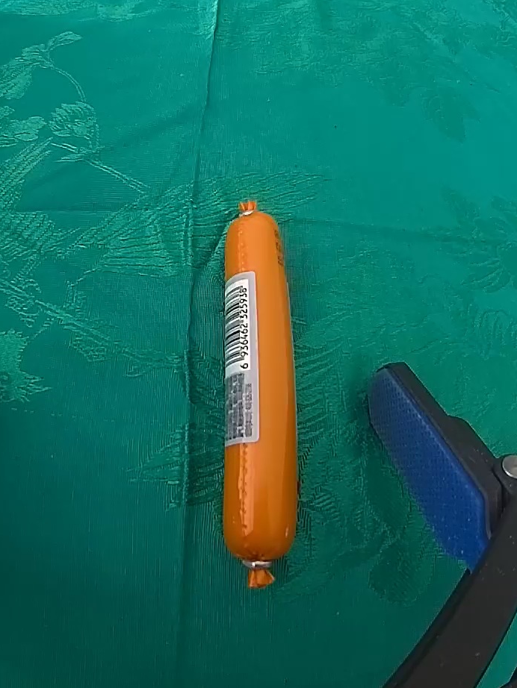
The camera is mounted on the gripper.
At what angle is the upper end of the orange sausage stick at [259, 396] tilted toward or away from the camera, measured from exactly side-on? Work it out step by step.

Ends: upper [249, 201]; lower [258, 587]
Axis, lower to upper (right, down, forward): (-0.04, -0.93, 0.36)
Result: away from the camera by 18 deg

